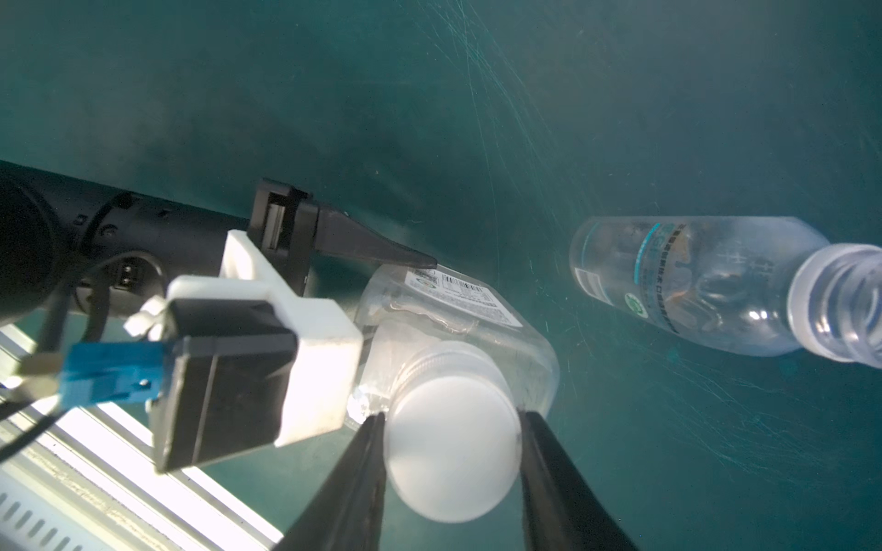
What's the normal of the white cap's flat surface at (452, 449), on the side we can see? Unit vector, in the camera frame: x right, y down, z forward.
[0.03, 0.12, -0.99]
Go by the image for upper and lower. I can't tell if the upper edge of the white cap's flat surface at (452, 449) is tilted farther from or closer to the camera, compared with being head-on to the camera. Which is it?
closer
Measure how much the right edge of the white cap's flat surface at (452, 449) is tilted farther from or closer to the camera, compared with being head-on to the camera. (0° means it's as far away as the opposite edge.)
farther by 4 deg
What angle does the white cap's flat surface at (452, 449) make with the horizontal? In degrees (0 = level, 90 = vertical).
3 deg
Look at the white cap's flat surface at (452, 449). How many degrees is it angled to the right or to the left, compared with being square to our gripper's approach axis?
right by 3 deg
